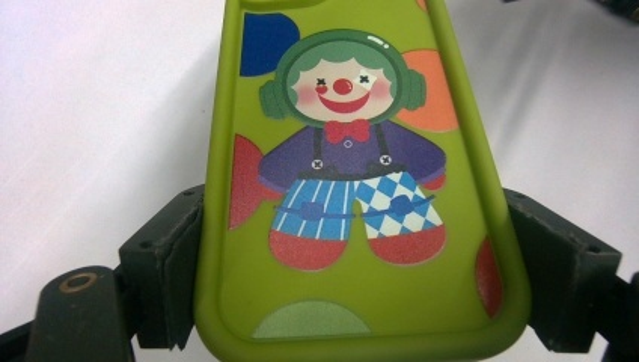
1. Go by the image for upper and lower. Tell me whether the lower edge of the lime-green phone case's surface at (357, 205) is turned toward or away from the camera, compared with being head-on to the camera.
toward
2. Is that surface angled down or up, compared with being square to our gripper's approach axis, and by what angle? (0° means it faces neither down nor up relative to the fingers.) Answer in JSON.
{"direction": "up", "degrees": 41}
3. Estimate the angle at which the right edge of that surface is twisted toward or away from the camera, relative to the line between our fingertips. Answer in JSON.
{"direction": "toward", "degrees": 1}
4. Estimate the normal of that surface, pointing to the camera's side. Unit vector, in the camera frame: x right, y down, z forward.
x=-0.02, y=-0.41, z=-0.91
